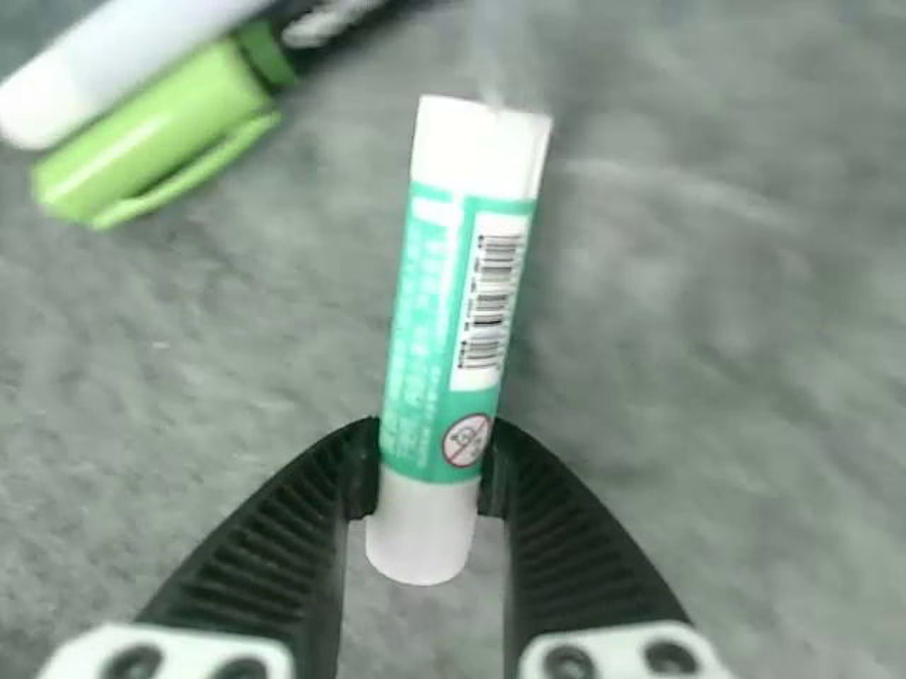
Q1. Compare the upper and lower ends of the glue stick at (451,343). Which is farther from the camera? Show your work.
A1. Ends: upper (485,103); lower (415,584)
Axis, lower to upper (right, down, forward): [0.13, -0.91, -0.38]
Result: the lower end

